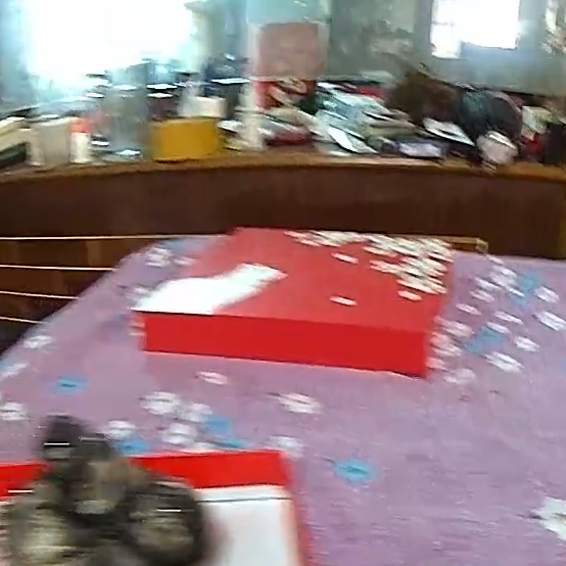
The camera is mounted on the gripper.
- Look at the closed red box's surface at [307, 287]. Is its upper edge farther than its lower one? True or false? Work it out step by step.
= Normal (right, down, forward): [-0.03, -0.93, -0.36]
Result: true
